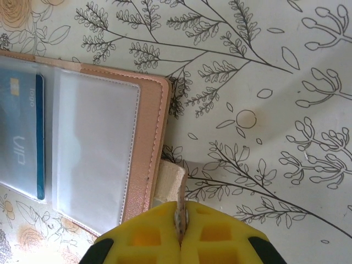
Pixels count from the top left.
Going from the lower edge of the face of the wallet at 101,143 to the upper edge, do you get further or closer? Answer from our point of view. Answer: closer
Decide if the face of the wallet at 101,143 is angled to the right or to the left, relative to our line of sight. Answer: left
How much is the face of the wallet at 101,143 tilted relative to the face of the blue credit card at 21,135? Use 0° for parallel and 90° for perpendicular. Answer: 2 degrees
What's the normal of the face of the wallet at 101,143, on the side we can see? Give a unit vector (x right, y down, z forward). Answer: x=-0.41, y=0.13, z=-0.90
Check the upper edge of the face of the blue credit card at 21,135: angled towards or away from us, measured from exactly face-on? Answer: towards
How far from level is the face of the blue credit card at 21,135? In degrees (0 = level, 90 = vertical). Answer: 1 degree
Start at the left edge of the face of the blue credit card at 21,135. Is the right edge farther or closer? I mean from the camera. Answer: closer
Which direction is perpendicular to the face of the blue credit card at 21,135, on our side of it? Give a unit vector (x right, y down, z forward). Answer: x=-0.39, y=0.17, z=-0.91
